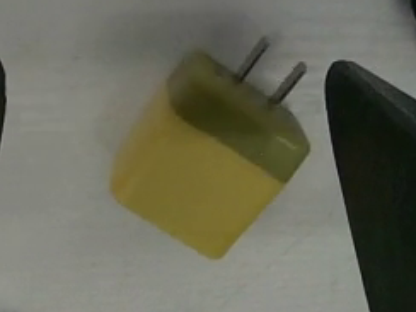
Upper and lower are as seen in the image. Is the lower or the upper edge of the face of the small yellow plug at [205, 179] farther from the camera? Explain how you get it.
Normal (right, down, forward): x=0.06, y=0.44, z=-0.90
Result: The lower edge.
